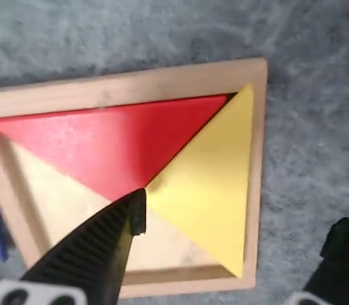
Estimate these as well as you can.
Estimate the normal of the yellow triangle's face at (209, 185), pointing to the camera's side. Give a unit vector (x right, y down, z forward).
(0.00, 0.44, -0.90)
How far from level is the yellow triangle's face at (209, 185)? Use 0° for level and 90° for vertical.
1 degree.
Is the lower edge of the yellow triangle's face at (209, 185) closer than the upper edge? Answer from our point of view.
No.
